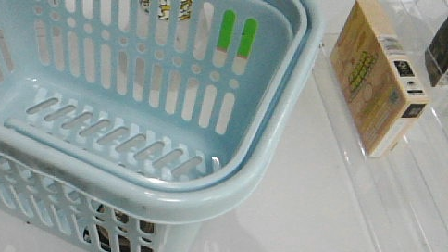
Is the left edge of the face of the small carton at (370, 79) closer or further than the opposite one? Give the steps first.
Normal (right, down, forward): [-0.97, 0.01, -0.25]
Result: Further

